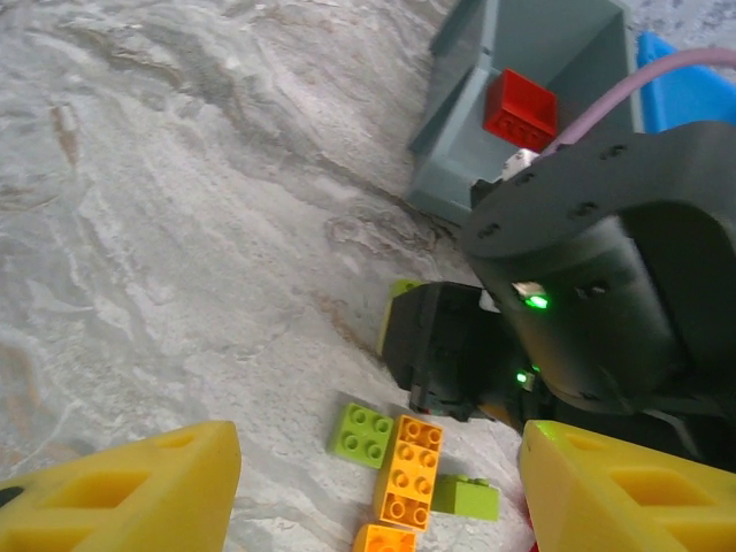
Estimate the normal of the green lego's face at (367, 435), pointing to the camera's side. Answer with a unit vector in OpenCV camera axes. x=0.35, y=-0.34, z=-0.87
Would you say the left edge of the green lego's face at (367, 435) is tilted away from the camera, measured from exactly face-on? no
